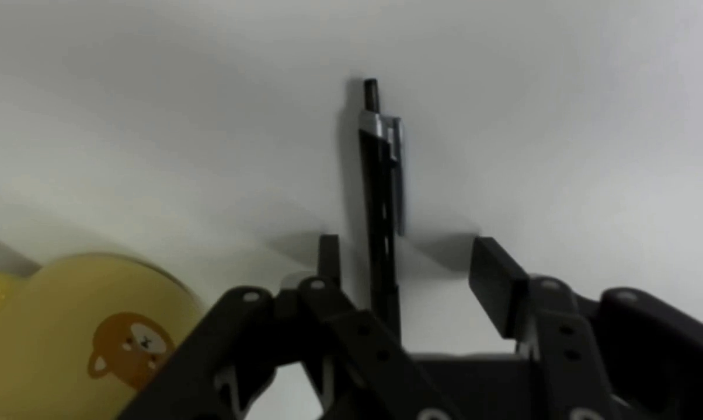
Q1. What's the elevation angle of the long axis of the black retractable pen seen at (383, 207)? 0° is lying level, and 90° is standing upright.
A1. 2 degrees

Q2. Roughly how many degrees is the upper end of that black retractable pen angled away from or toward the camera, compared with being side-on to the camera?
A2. 24 degrees toward

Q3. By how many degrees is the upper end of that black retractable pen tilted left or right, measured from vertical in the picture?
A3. 2 degrees left

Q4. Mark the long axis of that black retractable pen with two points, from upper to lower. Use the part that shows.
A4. (379, 78) and (386, 336)

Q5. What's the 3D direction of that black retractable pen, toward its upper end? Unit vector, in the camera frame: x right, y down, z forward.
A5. x=-0.05, y=-0.93, z=-0.37

